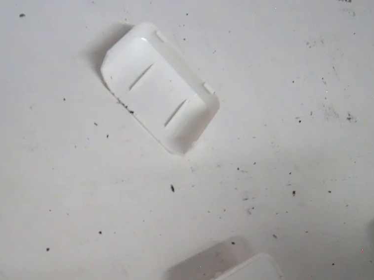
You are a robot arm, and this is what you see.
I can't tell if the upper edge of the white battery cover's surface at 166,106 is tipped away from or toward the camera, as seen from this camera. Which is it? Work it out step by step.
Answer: Normal (right, down, forward): x=0.54, y=-0.44, z=-0.72
Result: Away
